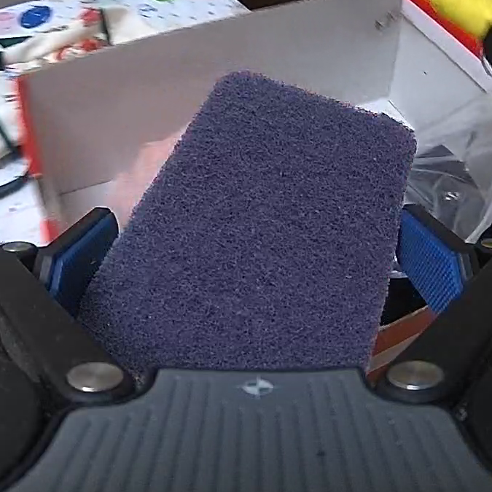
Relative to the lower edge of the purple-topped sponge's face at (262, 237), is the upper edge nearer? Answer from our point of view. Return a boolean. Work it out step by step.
Normal (right, down, forward): [0.12, -0.48, -0.87]
Result: false
